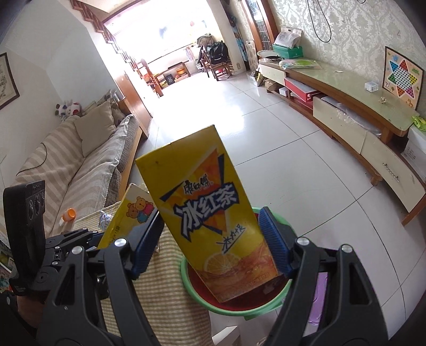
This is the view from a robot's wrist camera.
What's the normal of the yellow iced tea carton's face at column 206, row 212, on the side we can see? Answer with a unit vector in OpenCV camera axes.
(0.15, 0.03, -0.99)
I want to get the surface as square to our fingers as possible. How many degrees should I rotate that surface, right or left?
turn it left by 9 deg
